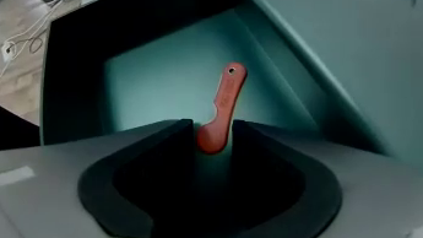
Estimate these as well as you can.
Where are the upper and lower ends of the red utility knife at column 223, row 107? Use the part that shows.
column 237, row 62 and column 208, row 154

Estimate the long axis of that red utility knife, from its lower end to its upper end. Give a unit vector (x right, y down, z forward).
x=0.32, y=-0.94, z=0.07

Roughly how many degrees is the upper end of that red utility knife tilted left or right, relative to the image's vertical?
right by 18 degrees

